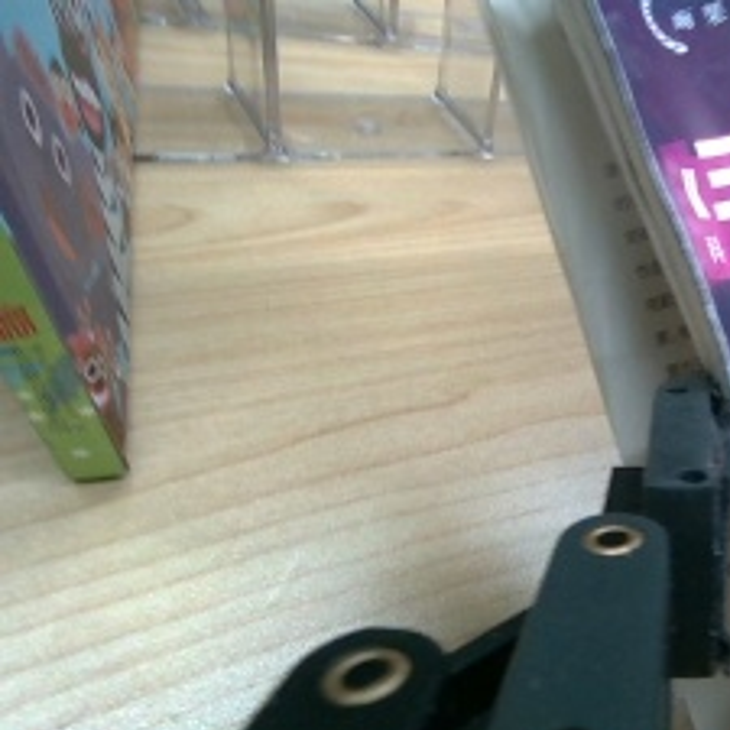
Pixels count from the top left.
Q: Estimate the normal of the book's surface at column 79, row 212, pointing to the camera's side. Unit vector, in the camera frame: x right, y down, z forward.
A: [0.99, -0.15, 0.07]
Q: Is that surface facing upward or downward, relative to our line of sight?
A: upward
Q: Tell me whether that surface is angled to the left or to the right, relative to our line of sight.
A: to the right
